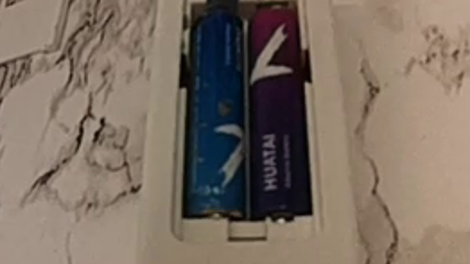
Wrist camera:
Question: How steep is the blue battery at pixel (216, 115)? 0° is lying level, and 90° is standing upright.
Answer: 1 degree

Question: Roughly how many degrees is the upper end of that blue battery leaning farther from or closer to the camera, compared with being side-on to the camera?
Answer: 29 degrees farther from the camera

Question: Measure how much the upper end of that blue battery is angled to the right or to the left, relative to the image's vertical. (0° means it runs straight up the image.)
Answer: 1 degree to the right

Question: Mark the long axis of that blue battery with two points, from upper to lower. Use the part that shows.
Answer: (218, 11) and (215, 218)

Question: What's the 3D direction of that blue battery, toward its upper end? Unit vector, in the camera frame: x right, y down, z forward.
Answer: x=0.00, y=-0.89, z=0.45

